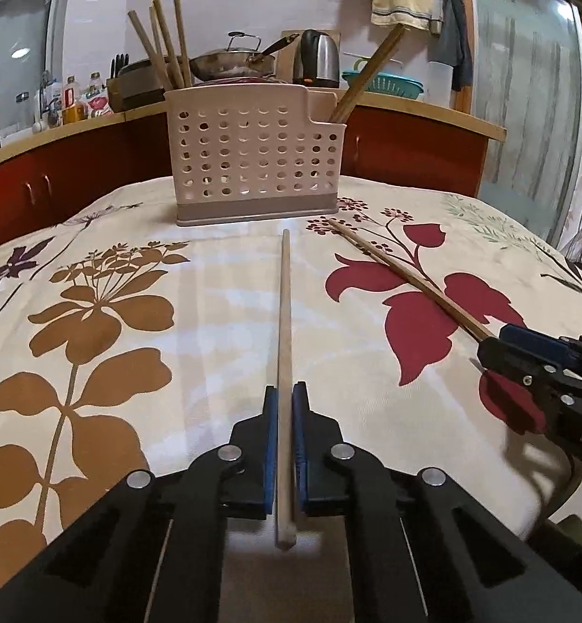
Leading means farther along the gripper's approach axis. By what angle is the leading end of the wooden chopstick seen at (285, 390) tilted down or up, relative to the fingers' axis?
up by 26°

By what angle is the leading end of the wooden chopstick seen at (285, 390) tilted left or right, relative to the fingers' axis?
right by 1°

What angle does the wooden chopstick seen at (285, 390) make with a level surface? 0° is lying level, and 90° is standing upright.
0°

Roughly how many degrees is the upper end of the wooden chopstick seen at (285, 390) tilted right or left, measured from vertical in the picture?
0°

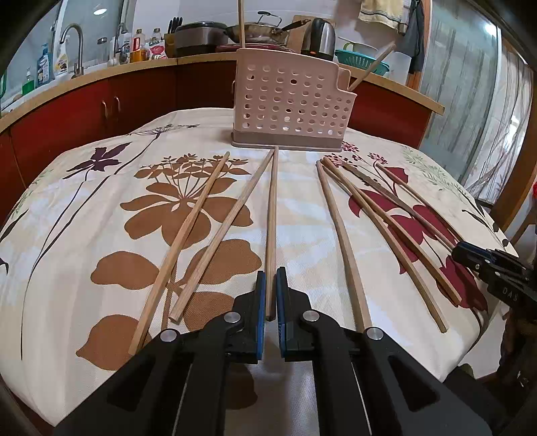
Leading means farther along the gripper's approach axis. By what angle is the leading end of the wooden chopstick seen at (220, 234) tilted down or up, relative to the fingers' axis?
up by 26°

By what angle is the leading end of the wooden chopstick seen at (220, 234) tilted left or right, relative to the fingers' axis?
right by 16°

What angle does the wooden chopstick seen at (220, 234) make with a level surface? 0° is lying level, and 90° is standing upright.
1°

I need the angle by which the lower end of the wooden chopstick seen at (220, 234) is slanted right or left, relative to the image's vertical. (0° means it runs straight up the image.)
left by 31°

